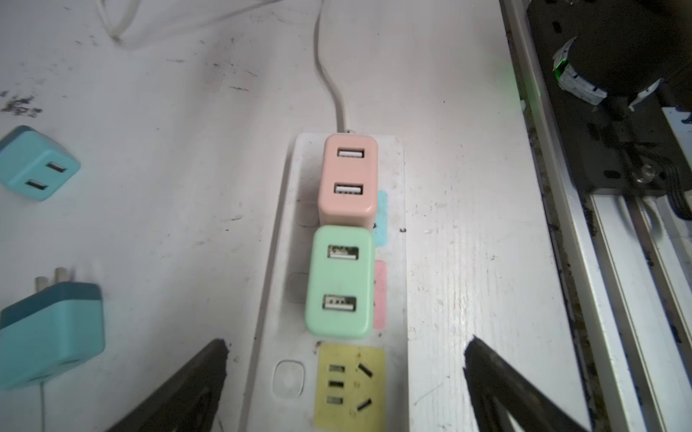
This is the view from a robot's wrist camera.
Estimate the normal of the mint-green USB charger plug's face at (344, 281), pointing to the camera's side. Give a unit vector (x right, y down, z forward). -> [-0.03, -0.36, -0.93]
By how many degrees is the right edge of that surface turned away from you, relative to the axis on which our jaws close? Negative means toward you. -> -3
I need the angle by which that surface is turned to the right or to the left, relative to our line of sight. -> to the left by 2°
